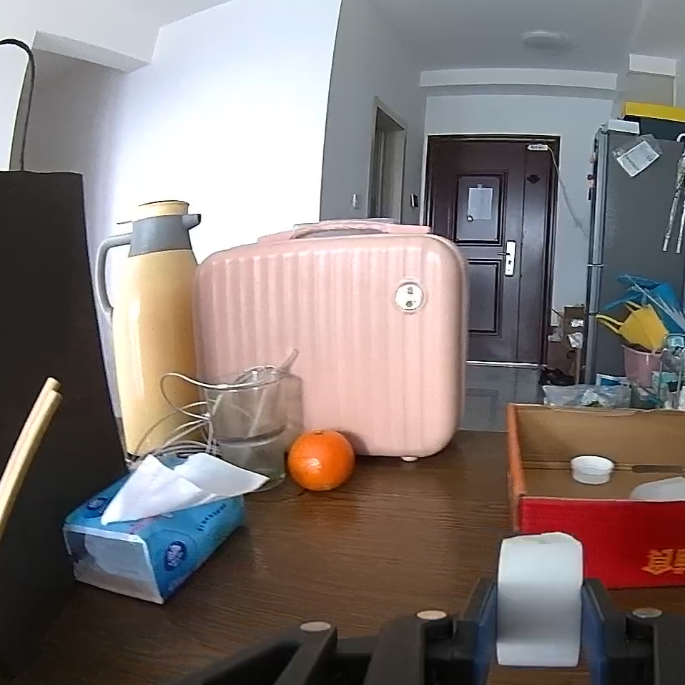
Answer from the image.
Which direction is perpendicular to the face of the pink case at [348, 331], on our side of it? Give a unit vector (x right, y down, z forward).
[-0.30, 0.16, -0.94]
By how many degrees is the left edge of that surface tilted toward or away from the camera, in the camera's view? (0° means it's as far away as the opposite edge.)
Away from the camera by 17 degrees.
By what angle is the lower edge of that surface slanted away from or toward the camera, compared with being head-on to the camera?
Away from the camera by 8 degrees.
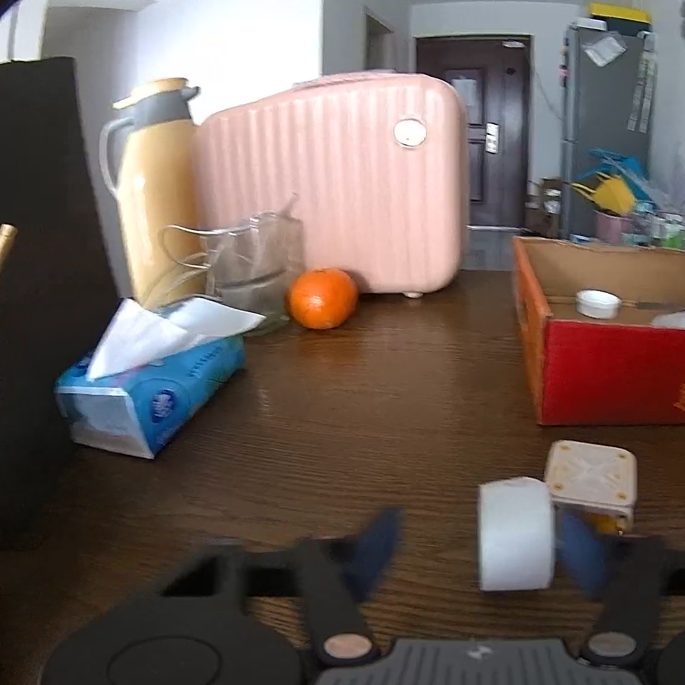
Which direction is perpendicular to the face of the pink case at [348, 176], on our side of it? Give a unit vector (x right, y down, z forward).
[-0.28, 0.44, -0.85]
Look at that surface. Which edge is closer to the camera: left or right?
The right edge.
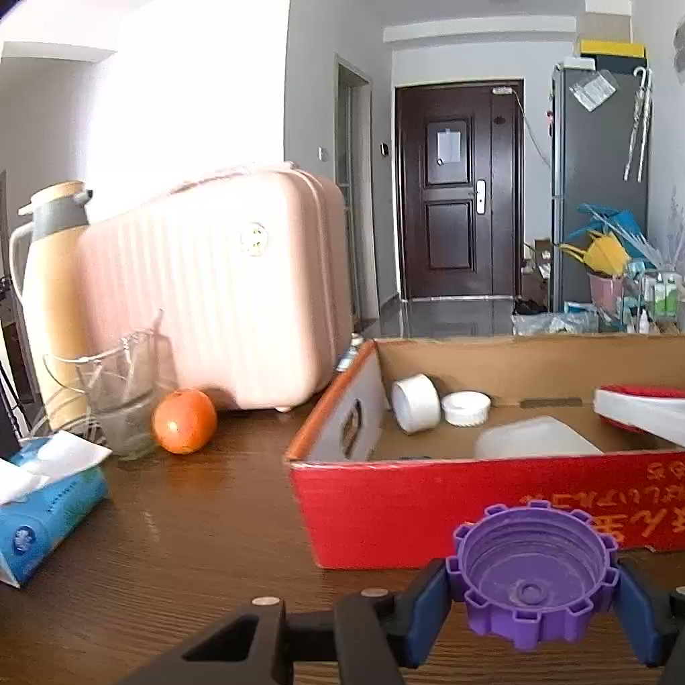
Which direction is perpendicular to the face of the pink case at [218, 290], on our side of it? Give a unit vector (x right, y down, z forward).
[-0.27, 0.29, -0.92]
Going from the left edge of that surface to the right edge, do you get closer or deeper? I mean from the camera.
Closer.
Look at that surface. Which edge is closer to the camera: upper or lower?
The upper edge.
